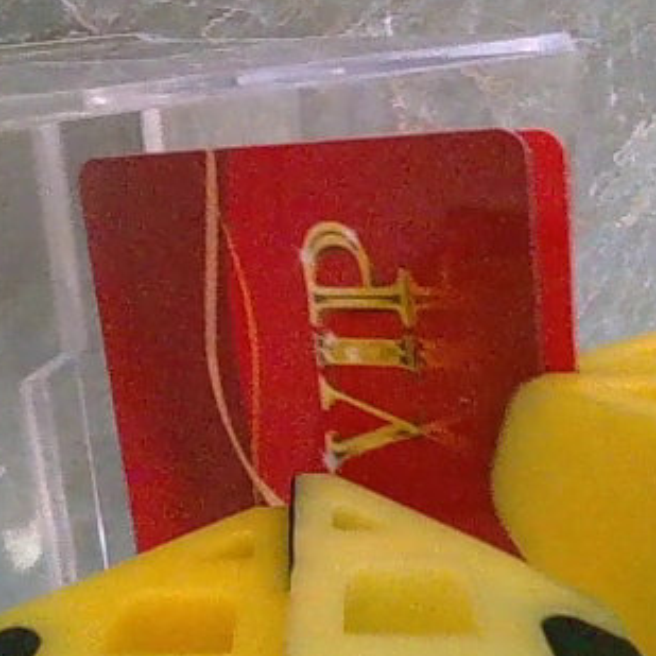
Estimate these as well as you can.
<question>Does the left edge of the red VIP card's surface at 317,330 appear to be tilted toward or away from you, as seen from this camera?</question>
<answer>Away.</answer>
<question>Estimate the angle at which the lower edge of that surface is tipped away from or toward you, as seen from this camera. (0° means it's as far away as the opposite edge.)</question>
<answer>17° away.</answer>
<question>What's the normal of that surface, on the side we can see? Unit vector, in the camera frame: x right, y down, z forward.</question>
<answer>x=-0.41, y=0.26, z=-0.87</answer>
